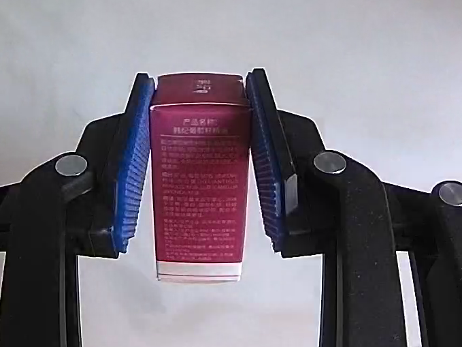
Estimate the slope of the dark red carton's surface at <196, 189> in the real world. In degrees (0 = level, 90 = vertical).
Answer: 32 degrees
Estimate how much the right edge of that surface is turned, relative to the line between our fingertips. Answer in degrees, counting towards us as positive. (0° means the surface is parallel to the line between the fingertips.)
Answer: 6
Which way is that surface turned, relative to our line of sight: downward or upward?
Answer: Downward
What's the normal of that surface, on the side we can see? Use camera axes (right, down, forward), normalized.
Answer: [-0.03, 0.34, -0.94]
